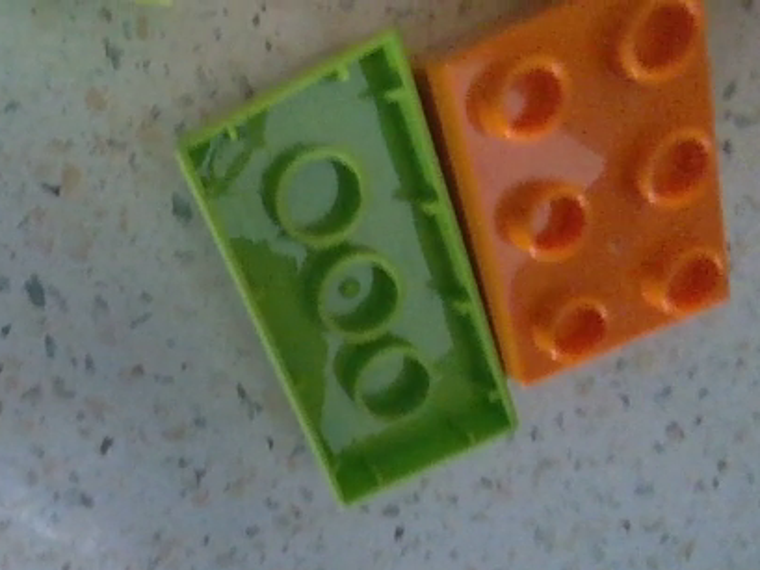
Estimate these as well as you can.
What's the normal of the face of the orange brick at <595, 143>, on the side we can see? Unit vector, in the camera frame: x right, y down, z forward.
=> [0.28, 0.24, -0.93]
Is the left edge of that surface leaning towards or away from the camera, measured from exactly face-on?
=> towards
